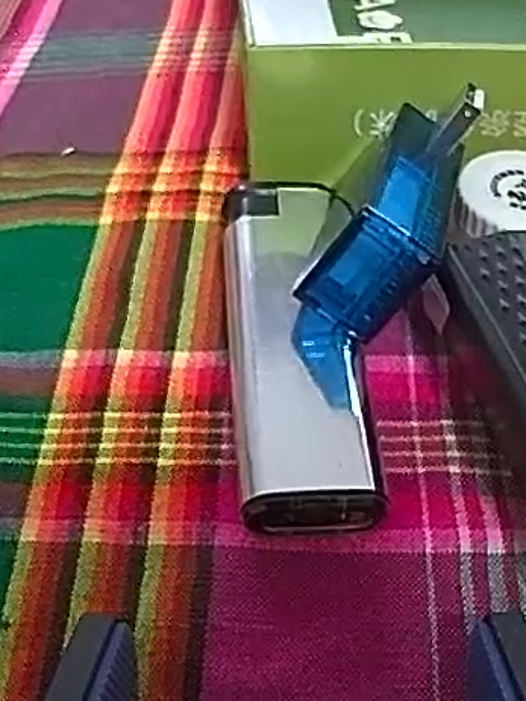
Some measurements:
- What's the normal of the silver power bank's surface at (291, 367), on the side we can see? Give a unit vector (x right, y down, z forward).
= [-0.02, -0.68, -0.73]
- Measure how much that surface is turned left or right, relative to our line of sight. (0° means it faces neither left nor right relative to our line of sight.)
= 0°
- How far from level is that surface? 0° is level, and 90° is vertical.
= 2°
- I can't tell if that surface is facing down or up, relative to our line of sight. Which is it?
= up
